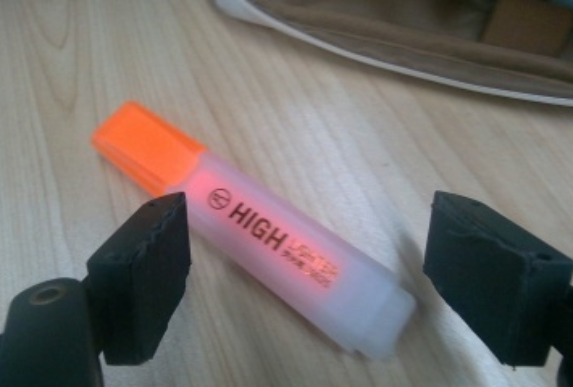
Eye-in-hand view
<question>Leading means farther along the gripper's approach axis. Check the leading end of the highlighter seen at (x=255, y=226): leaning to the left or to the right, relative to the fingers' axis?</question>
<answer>Left.</answer>
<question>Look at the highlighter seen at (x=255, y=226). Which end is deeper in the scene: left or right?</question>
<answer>Left.</answer>
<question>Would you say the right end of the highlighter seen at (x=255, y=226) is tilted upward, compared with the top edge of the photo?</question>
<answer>No.</answer>
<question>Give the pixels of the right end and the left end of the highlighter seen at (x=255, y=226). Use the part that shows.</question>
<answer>(x=401, y=337) and (x=109, y=114)</answer>
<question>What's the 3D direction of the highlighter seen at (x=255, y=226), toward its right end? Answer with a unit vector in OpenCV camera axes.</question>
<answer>[0.78, 0.55, -0.30]</answer>
